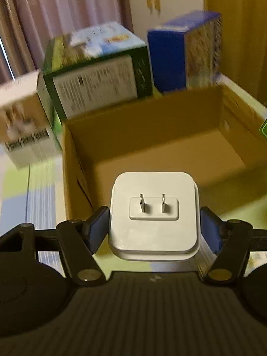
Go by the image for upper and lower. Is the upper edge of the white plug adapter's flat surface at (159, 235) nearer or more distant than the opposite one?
More distant.

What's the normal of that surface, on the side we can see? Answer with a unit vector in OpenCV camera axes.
x=-0.10, y=-0.48, z=-0.87

